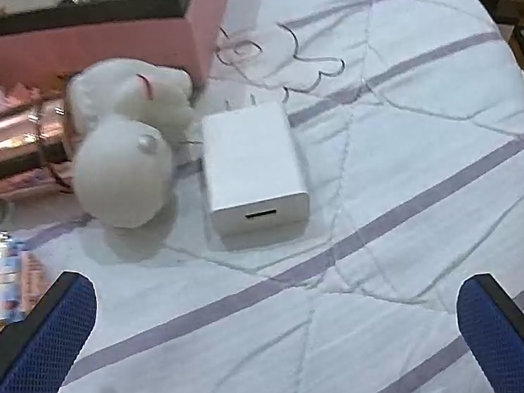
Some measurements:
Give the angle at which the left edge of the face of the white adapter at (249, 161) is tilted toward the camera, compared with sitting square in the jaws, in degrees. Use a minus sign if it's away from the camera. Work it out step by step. Normal (right, down, forward): (-0.10, -0.50, -0.86)
Line between the fingertips: (1.00, 0.00, -0.02)
Result: -5
